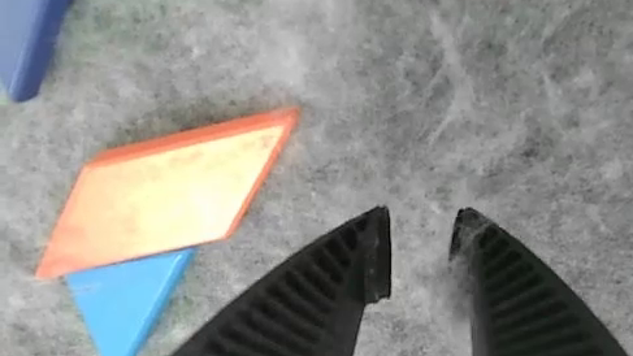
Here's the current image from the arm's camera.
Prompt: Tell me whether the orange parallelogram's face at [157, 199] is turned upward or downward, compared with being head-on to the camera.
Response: down

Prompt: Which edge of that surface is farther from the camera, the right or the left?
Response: the left edge

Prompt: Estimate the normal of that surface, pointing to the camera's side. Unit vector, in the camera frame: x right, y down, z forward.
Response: [-0.20, 0.39, -0.90]

